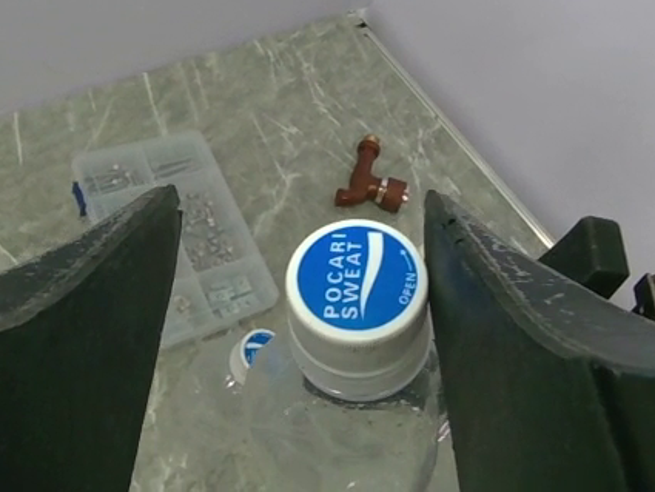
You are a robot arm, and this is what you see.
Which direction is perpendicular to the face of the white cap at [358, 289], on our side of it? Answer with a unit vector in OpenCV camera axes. [-0.11, -0.48, -0.87]
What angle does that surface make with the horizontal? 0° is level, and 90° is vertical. 26°
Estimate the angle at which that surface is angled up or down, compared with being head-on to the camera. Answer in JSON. {"direction": "up", "degrees": 25}
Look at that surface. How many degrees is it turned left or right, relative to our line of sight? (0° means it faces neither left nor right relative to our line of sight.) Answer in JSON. {"direction": "left", "degrees": 4}
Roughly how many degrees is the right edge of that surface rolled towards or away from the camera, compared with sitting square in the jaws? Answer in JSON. {"direction": "towards", "degrees": 6}
